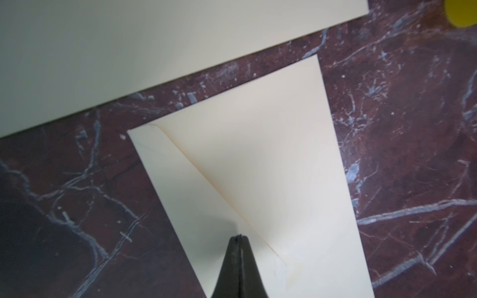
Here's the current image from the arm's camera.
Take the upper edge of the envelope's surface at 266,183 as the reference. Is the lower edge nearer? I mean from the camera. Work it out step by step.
Normal (right, down, forward): [0.06, 0.18, -0.98]
Result: Nope.
